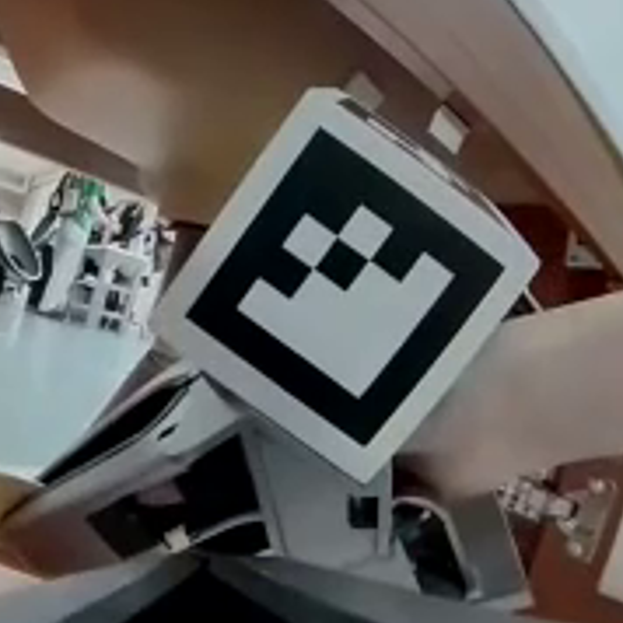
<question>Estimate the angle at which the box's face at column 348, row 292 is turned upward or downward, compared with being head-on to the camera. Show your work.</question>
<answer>Normal (right, down, forward): (0.05, 0.13, -0.99)
Result: Down by 6°</answer>
